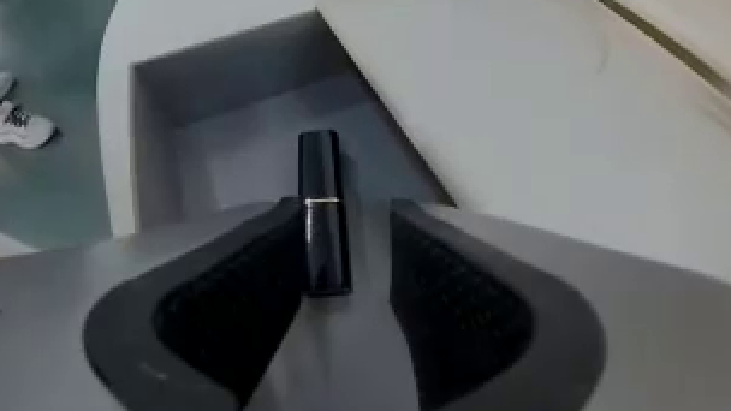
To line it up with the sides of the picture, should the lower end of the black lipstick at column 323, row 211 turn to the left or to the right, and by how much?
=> Turn it to the left by 7°.
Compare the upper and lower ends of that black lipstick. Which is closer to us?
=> The lower end.
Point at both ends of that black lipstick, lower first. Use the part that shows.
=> column 334, row 295 and column 314, row 132
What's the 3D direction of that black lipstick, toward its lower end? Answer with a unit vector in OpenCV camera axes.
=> (0.18, 0.93, -0.33)
